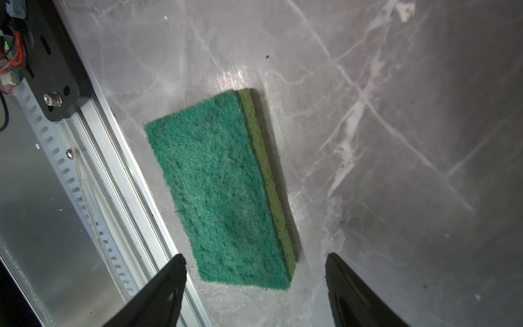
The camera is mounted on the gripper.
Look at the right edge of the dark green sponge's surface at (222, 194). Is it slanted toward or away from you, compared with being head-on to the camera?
toward
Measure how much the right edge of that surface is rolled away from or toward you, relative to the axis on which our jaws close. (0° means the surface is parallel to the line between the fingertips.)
20 degrees toward
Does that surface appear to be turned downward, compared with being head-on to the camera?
yep
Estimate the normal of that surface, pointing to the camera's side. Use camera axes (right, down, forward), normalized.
x=-0.31, y=0.31, z=-0.90
